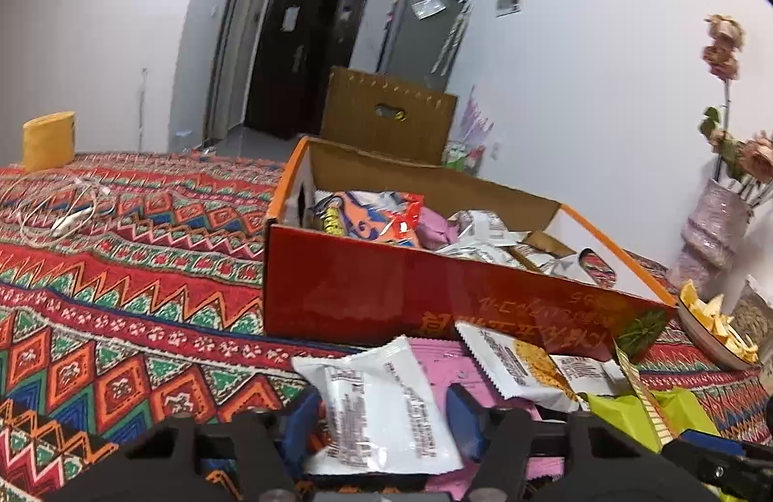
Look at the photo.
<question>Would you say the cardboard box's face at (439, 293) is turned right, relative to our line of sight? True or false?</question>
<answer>True.</answer>
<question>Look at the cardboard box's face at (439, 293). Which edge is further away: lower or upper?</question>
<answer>The lower edge.</answer>
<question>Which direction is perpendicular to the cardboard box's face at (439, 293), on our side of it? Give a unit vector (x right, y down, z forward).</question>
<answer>(0.11, 0.51, -0.85)</answer>
